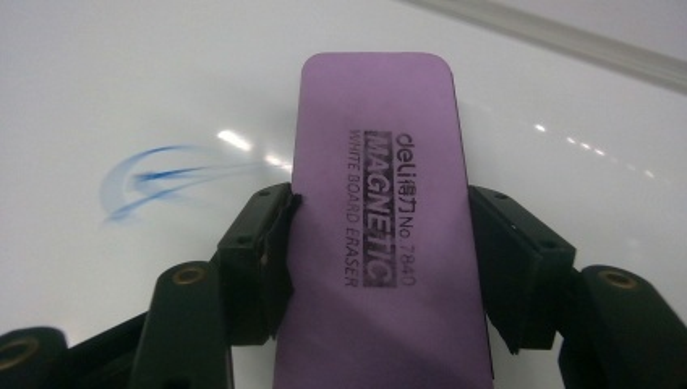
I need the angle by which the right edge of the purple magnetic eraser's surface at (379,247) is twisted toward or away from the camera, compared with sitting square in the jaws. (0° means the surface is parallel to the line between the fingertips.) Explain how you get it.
Normal (right, down, forward): x=-0.04, y=-0.32, z=-0.95
Line between the fingertips: x=1.00, y=0.01, z=0.01
Result: 3 degrees toward the camera.

